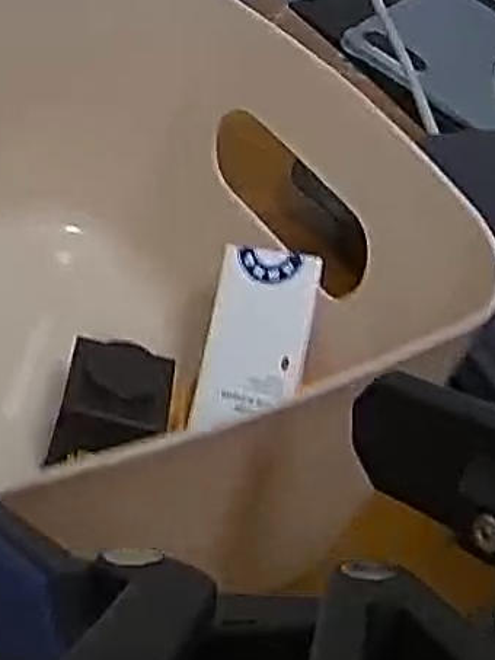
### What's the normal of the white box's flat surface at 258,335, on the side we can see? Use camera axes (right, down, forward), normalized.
(-0.06, -0.22, -0.97)

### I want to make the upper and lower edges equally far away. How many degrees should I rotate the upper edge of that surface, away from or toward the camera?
turn it 12 deg toward the camera

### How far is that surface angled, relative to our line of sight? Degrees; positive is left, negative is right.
3

